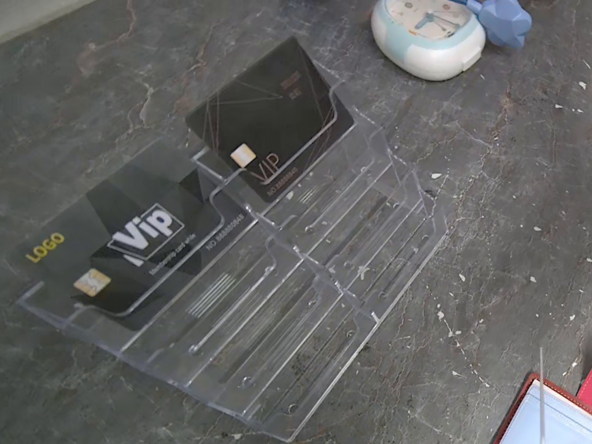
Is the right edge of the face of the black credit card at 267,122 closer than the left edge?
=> no
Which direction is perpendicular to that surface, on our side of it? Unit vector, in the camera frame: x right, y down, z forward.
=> x=0.35, y=-0.02, z=-0.94
